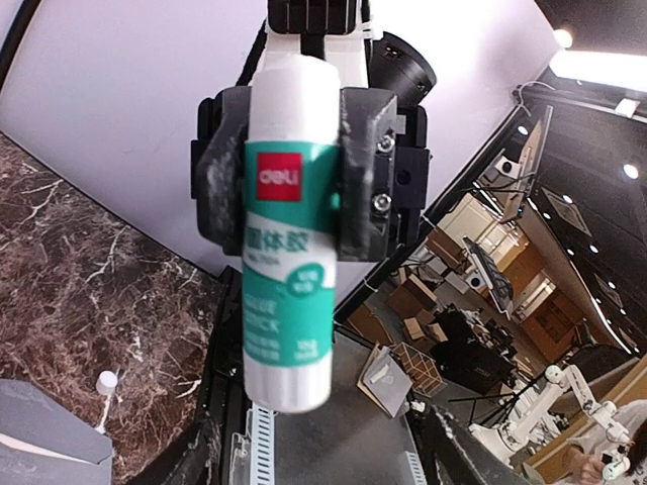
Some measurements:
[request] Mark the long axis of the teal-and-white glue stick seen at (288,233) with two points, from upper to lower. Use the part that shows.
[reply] (293,54) and (289,412)
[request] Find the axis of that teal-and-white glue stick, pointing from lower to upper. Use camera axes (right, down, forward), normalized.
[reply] x=0.03, y=-0.98, z=-0.18
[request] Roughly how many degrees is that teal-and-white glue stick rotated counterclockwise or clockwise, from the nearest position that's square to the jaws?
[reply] 3° clockwise
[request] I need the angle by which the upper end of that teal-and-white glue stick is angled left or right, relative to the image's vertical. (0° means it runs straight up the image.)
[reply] 1° right
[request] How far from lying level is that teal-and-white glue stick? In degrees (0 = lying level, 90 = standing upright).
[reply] 52°
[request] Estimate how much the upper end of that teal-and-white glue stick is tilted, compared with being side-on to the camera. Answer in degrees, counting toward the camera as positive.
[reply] 12
